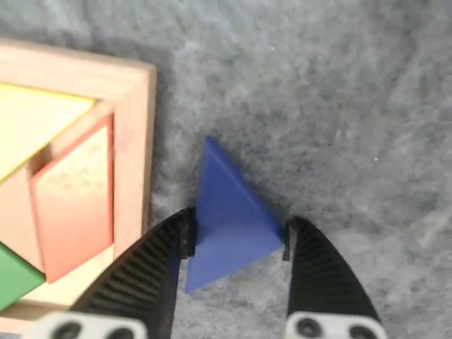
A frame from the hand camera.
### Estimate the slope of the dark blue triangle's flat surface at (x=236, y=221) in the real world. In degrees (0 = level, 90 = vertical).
8 degrees

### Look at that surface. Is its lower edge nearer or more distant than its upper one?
more distant

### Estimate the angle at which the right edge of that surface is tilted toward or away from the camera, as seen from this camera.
away by 4 degrees

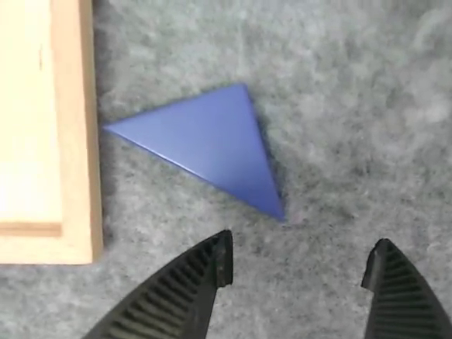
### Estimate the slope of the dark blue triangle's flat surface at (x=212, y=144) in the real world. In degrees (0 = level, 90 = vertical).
1 degree

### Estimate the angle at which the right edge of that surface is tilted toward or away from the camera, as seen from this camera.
toward by 5 degrees

